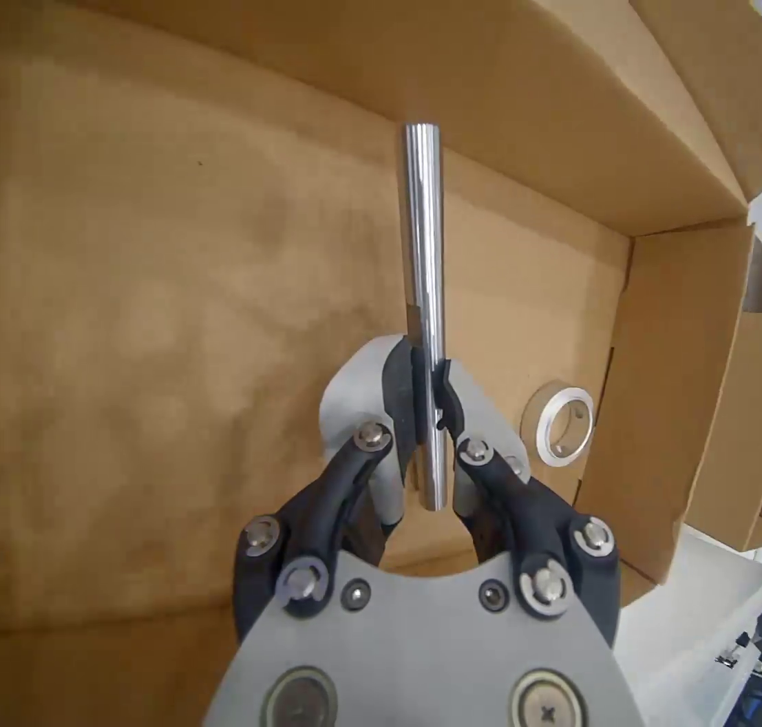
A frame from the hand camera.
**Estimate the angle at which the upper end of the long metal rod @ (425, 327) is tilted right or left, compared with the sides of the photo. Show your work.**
Ends: upper (417, 123); lower (432, 510)
Result: left by 2 deg

